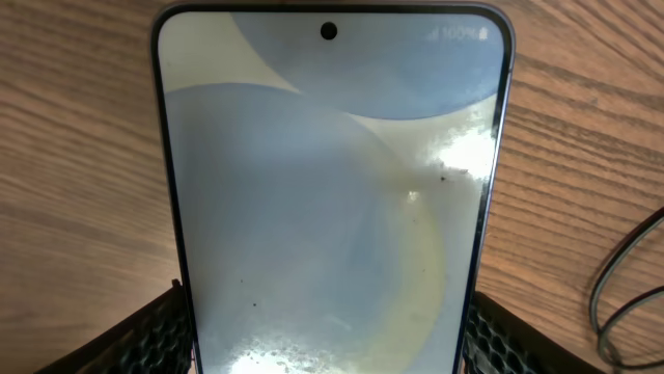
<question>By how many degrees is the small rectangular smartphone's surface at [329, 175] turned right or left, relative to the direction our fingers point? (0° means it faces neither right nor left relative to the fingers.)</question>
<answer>left by 1°</answer>
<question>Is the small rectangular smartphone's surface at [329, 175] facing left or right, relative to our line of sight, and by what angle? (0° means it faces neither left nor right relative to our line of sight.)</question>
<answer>left by 2°</answer>
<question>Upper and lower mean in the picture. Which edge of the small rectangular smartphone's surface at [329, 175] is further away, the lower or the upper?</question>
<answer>the lower edge</answer>
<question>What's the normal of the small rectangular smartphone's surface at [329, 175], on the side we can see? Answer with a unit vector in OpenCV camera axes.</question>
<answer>(-0.03, 0.32, -0.95)</answer>
